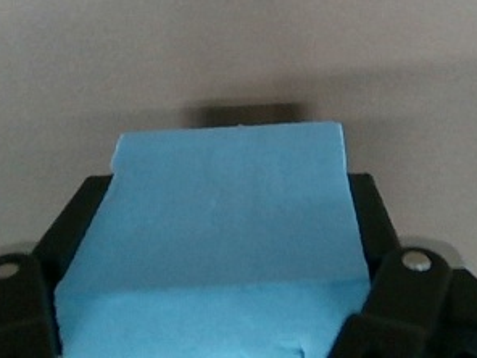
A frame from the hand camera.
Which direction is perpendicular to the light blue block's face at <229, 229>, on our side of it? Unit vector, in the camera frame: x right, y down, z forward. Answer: x=-0.06, y=-0.82, z=-0.57
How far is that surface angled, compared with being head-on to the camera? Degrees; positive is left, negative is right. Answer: 6
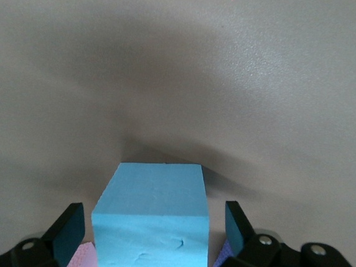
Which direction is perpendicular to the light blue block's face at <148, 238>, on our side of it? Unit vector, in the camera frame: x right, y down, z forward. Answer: x=-0.01, y=0.31, z=-0.95
